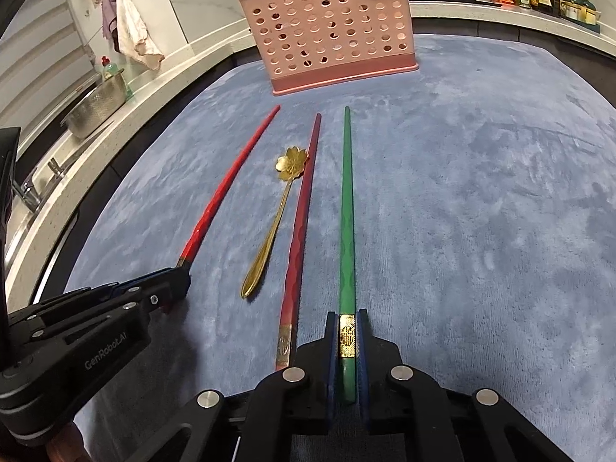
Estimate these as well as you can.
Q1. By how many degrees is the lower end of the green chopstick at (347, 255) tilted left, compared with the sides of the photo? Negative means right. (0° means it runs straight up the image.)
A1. 0

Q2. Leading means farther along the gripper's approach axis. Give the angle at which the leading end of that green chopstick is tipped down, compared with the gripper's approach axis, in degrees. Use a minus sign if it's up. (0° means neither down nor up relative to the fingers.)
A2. -40

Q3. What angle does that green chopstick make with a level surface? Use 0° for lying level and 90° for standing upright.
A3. 2°

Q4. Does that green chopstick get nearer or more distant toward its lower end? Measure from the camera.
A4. nearer

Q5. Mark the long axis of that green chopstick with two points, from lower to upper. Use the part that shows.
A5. (346, 403) and (347, 106)

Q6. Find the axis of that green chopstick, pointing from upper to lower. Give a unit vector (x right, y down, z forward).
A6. [-0.09, 0.77, -0.63]

